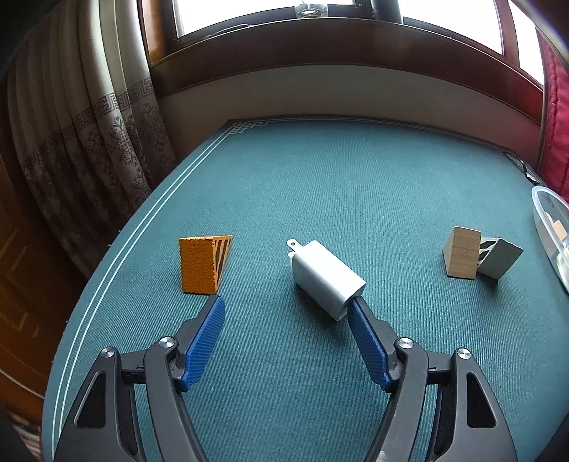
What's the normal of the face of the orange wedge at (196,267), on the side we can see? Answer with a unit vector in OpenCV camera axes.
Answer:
x=-0.12, y=0.00, z=-0.99
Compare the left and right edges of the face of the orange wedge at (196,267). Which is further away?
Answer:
Left.
